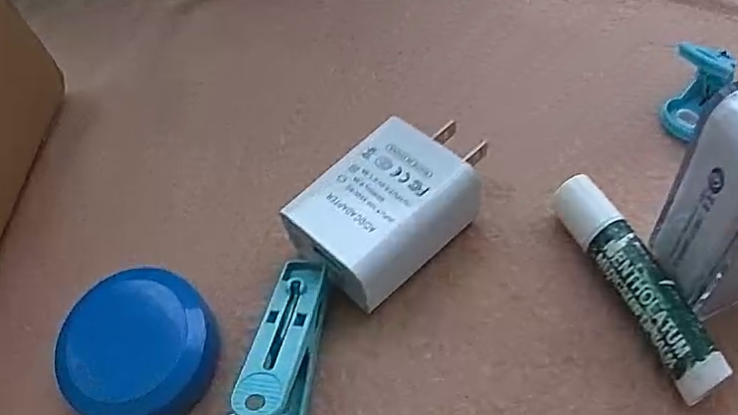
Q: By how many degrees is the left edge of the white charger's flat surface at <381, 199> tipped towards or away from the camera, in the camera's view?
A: 8° away from the camera.
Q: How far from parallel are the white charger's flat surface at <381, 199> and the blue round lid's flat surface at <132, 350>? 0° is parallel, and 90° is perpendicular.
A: 3°.
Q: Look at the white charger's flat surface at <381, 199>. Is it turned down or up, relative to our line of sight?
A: Up.
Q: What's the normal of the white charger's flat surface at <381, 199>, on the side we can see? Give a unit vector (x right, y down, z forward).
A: [-0.12, -0.57, -0.81]
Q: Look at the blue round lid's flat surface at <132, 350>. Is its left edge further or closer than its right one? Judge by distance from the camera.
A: Further.
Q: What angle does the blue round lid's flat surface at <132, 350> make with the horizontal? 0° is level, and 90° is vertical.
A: 2°.
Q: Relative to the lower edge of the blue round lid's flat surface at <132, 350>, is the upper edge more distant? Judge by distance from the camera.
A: Yep.
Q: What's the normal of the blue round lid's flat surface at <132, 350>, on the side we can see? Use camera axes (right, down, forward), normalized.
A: [-0.07, -0.57, -0.82]
